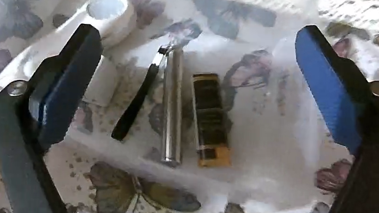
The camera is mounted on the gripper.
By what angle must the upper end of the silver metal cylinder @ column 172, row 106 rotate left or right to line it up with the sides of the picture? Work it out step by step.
Ends: upper column 175, row 45; lower column 171, row 165
Result: turn it 2 degrees left
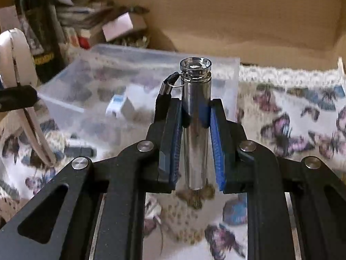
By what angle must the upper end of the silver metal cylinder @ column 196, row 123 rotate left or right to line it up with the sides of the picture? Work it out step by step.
Ends: upper column 197, row 56; lower column 196, row 190
Result: turn it 1 degree left
